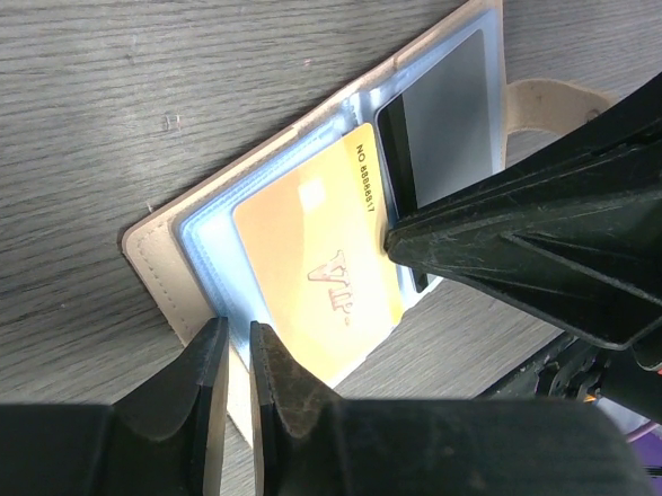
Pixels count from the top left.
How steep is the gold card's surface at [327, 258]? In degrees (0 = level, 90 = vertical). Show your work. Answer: Normal (right, down, forward): x=0.67, y=0.29, z=-0.69
Up: x=0.69, y=0.32, z=-0.65
Result: 3 degrees
